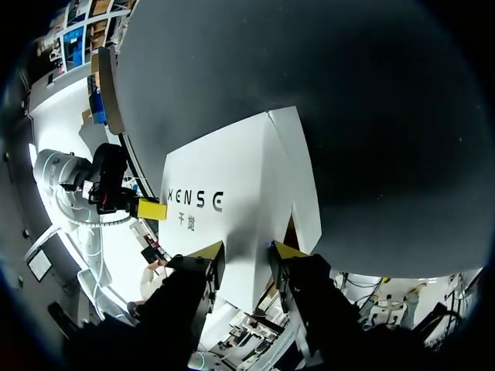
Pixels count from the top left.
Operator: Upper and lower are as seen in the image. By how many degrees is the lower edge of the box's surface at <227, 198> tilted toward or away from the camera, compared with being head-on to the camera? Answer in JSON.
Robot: {"direction": "toward", "degrees": 4}
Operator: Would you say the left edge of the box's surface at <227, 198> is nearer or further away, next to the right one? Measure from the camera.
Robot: Further away.
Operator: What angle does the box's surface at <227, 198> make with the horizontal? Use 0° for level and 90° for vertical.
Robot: 34 deg.
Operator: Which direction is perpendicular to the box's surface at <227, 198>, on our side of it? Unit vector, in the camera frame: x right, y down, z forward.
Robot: (-0.66, -0.10, -0.74)
